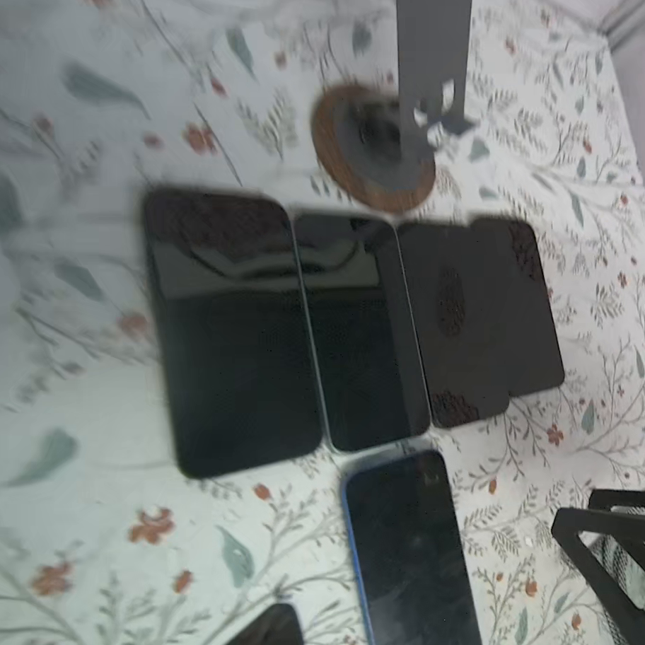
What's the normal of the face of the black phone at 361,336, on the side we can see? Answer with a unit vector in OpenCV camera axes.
x=0.31, y=-0.26, z=-0.91
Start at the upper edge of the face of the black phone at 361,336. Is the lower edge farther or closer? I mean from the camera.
Closer
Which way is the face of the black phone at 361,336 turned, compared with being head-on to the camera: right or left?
Right
